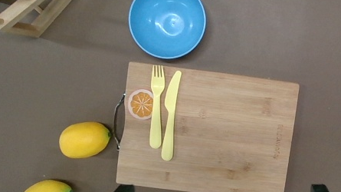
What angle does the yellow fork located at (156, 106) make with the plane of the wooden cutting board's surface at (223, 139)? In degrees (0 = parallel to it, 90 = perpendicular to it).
0 degrees
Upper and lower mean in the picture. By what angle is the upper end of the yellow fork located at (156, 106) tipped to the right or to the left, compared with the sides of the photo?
to the right by 2 degrees
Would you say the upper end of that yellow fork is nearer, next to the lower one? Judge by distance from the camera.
yes
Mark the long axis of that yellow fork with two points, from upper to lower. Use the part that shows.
(158, 65) and (155, 147)
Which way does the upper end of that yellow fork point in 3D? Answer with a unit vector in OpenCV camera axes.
(0.03, -0.99, -0.13)
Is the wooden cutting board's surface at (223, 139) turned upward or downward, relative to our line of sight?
downward
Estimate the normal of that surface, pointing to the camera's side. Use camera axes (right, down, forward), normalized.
(-0.19, 0.12, -0.97)
